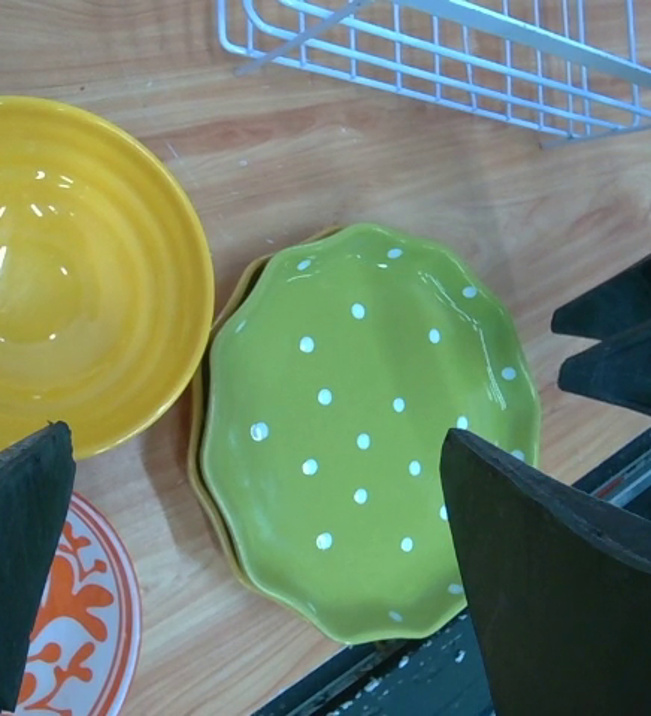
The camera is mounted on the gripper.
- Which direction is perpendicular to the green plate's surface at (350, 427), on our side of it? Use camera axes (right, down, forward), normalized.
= x=0.54, y=-0.09, z=-0.84
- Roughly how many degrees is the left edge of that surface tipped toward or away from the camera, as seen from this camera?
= 35 degrees toward the camera.
